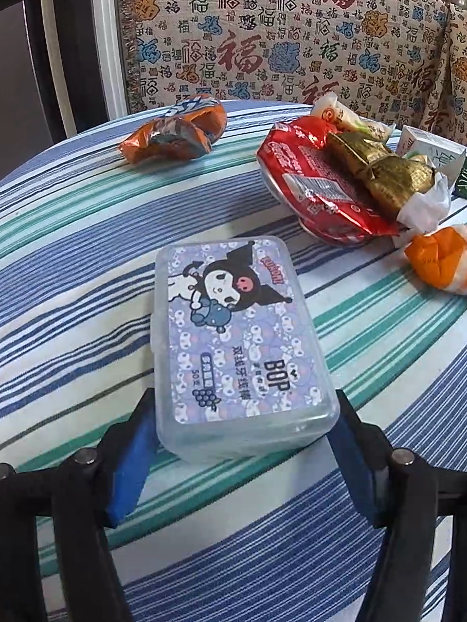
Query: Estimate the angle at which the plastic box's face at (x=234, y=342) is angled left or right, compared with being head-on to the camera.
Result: right by 3 degrees
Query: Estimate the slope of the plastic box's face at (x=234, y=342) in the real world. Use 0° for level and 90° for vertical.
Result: 2 degrees
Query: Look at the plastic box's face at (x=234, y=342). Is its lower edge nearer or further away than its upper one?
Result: nearer
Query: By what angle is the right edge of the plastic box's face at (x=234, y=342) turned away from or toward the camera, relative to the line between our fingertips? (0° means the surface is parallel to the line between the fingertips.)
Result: away by 3 degrees
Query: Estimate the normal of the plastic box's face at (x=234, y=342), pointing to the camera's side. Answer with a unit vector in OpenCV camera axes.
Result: x=0.04, y=-0.58, z=-0.81
